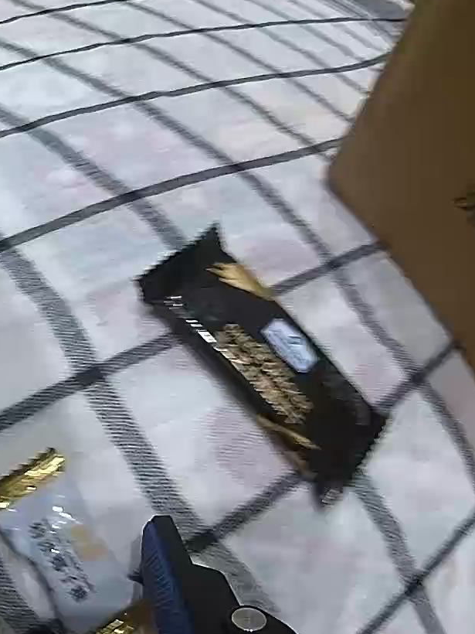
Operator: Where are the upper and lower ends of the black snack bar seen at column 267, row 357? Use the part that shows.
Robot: column 164, row 251 and column 361, row 470
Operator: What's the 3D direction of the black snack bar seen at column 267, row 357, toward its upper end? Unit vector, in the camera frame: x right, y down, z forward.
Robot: x=-0.69, y=-0.71, z=0.18
